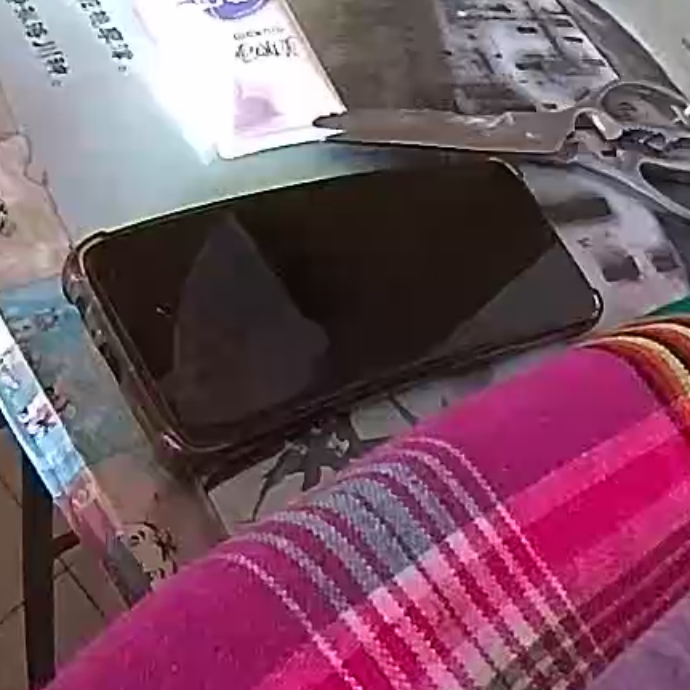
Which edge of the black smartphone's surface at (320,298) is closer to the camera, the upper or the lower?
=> The lower edge
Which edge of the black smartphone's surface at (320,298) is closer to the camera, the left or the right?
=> The left edge
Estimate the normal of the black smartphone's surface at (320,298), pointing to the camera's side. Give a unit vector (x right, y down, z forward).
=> x=0.43, y=-0.52, z=-0.74
